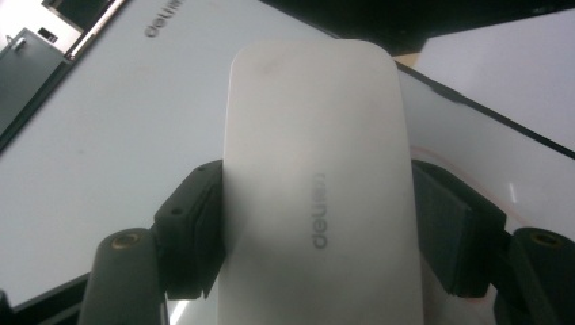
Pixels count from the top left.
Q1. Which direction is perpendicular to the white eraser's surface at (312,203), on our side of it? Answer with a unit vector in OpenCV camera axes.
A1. (-0.01, -0.24, -0.97)

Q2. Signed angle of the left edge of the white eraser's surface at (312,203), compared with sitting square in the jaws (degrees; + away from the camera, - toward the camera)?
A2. 0

